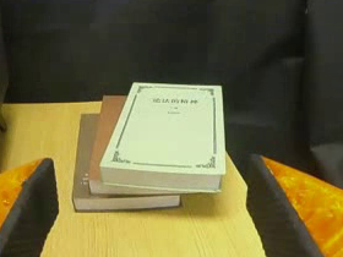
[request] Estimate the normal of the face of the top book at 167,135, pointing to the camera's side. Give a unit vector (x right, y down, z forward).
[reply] [-0.11, -0.73, -0.67]
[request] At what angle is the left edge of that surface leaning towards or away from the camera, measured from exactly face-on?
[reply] away from the camera by 9 degrees
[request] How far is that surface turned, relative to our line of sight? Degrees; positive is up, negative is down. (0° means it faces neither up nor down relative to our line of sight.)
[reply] 46
